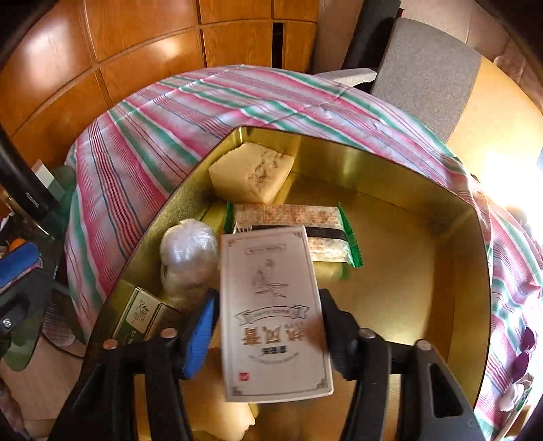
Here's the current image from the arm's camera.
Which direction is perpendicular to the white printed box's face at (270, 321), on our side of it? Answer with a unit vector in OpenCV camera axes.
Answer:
(-0.03, -0.61, -0.79)
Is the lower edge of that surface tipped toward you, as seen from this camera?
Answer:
Yep
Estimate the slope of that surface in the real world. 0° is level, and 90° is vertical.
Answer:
5°
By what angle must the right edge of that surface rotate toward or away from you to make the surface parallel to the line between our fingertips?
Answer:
Turn it away from me by 3°
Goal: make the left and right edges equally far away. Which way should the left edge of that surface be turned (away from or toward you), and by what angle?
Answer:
Turn it toward me by 2°
